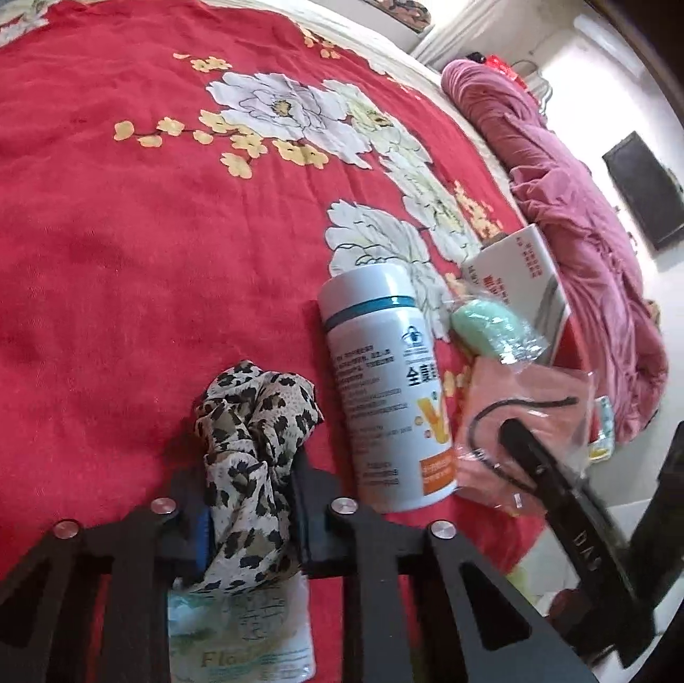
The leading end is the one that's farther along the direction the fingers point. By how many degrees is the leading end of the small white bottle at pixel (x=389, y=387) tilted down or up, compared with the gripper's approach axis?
64° up.
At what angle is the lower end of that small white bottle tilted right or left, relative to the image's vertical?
12° right.
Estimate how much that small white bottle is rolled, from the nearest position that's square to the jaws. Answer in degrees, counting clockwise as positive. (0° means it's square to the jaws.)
-11
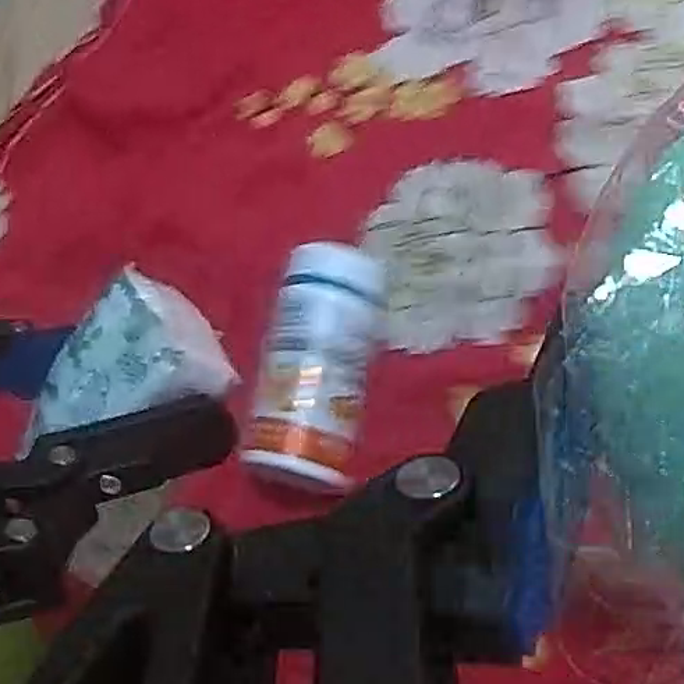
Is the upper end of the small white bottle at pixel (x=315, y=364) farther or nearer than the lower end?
Farther.
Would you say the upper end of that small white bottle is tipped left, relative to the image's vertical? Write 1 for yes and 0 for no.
0
